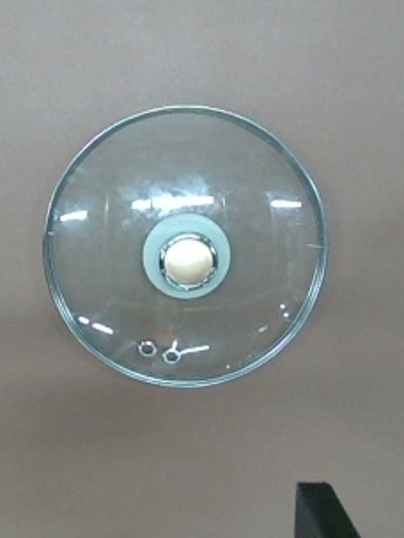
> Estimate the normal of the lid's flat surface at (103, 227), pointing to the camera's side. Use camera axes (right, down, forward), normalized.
x=0.08, y=0.17, z=-0.98
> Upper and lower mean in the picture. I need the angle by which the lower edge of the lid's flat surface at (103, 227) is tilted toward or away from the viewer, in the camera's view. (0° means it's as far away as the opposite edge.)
away by 6 deg
